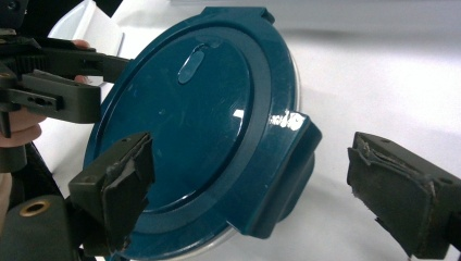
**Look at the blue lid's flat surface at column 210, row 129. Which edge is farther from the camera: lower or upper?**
the upper edge

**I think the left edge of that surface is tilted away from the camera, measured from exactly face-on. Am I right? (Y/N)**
Y

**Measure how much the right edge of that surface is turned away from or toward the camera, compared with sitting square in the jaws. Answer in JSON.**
{"direction": "toward", "degrees": 33}

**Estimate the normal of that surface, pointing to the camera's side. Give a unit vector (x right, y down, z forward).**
[-0.53, -0.35, -0.77]

